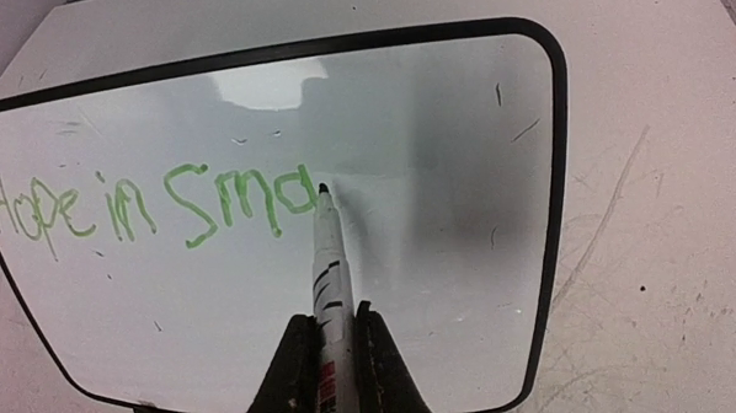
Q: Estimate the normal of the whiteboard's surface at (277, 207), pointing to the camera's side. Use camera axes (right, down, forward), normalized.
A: [-0.01, 0.47, -0.88]
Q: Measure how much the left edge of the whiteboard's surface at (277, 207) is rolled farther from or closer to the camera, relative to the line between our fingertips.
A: farther from the camera by 5°
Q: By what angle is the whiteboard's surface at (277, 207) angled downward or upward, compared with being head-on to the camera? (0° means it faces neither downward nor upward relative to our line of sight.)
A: downward by 28°
